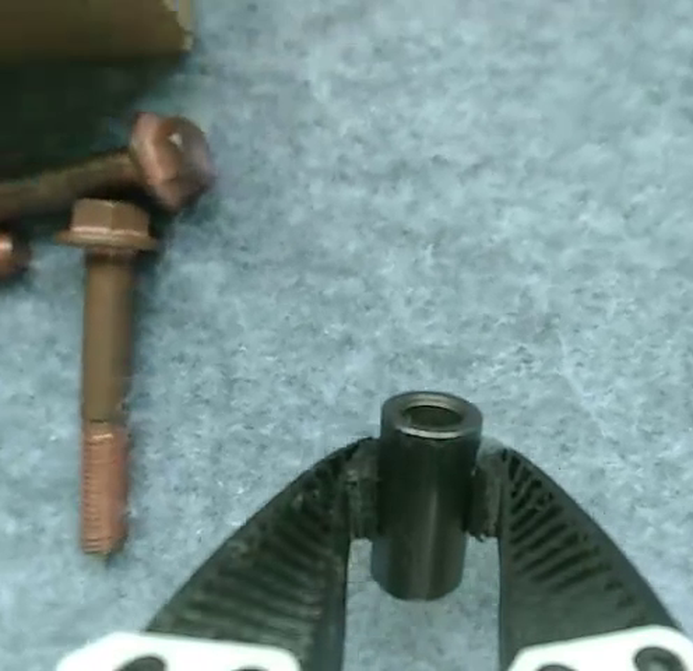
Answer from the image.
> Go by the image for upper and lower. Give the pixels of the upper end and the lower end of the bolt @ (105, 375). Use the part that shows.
(112, 201) and (99, 555)
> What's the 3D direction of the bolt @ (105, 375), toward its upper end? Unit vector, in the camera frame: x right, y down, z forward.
x=0.07, y=-0.99, z=-0.11
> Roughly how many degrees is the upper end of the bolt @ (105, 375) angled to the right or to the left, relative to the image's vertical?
2° right
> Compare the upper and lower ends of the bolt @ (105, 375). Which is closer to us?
upper
